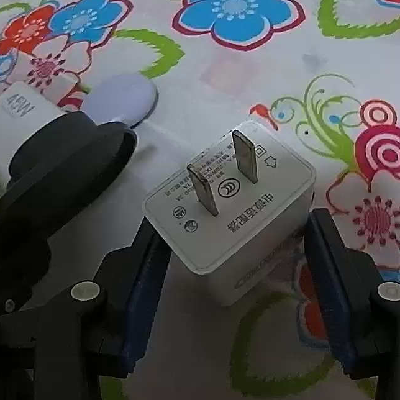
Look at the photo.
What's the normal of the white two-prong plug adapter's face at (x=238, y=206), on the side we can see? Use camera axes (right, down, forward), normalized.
[-0.14, -0.42, -0.90]
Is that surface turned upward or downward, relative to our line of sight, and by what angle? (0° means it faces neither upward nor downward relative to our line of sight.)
24 deg upward
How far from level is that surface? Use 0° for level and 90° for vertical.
5 deg
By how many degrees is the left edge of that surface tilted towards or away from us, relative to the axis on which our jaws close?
3 deg away from us
